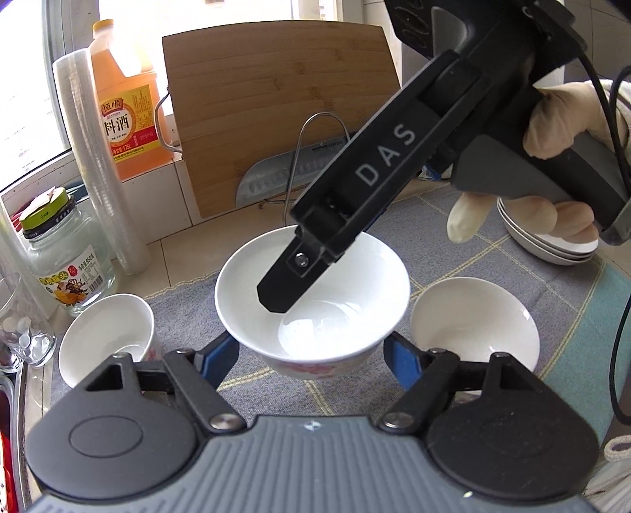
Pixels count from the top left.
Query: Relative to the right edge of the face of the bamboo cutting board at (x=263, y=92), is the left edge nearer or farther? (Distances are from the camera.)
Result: Nearer
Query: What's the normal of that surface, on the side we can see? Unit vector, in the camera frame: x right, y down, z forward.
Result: (0.44, 0.18, -0.88)
